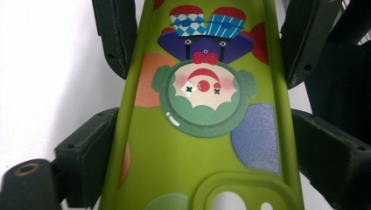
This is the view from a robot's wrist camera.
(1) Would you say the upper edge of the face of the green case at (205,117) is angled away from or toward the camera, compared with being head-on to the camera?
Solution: away from the camera
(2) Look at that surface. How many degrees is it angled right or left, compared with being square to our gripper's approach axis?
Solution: left by 3°
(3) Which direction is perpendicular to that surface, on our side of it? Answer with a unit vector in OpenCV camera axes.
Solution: (-0.04, -0.38, -0.93)
